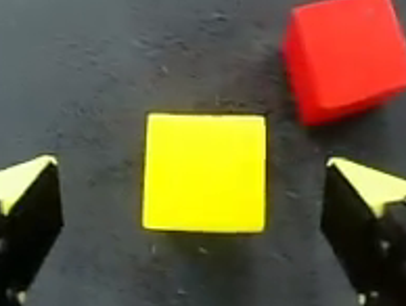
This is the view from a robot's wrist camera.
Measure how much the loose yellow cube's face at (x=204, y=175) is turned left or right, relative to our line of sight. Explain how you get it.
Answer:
Normal (right, down, forward): (-0.03, -0.15, -0.99)
Result: 1° left
